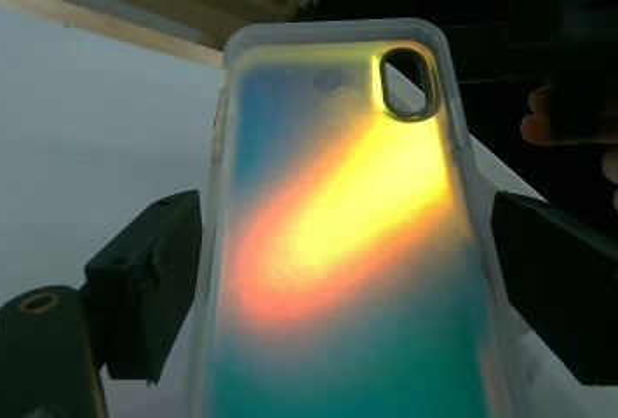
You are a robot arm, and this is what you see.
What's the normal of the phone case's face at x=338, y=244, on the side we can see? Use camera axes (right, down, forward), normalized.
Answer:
(-0.03, -0.41, -0.91)
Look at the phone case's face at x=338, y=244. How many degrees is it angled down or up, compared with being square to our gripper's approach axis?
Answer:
42 degrees up
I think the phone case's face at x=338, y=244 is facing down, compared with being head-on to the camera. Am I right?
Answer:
no
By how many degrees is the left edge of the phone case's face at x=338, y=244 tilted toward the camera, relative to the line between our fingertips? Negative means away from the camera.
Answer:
-2
